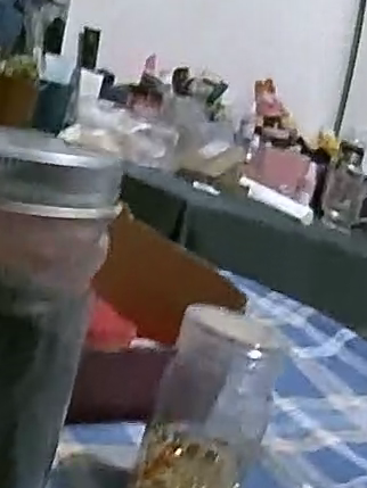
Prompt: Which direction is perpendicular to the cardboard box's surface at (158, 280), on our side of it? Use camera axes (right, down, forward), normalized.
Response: (-0.71, -0.16, -0.69)

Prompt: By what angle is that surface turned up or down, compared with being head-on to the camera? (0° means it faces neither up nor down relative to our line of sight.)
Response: Up by 11°.

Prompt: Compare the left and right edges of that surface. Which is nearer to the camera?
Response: Right.

